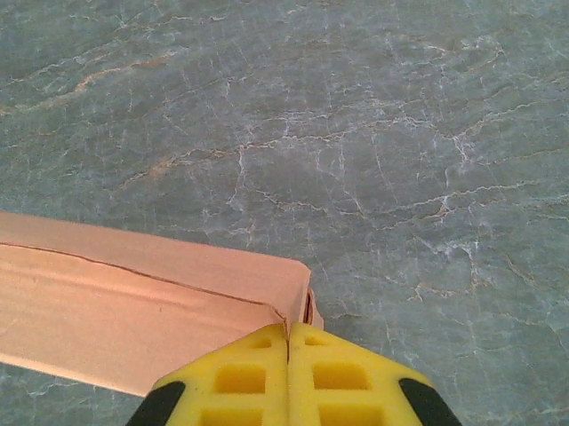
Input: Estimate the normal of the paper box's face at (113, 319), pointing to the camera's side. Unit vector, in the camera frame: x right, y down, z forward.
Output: x=-0.19, y=0.09, z=-0.98
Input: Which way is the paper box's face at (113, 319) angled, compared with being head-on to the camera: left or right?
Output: left
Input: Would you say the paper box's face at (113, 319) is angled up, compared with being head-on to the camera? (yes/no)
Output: no
